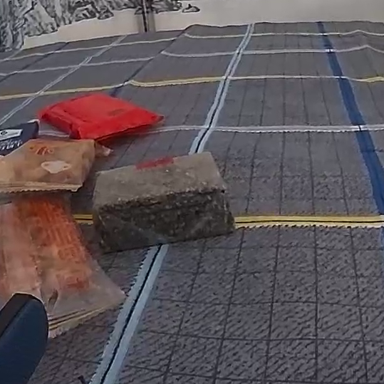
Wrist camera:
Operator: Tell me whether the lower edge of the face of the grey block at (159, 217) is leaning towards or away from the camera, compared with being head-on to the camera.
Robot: away
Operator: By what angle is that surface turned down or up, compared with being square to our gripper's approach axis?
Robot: down by 10°
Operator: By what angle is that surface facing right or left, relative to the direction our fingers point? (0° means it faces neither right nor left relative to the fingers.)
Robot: right by 11°
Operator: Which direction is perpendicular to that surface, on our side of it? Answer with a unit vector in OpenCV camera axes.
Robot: x=0.12, y=0.45, z=-0.88
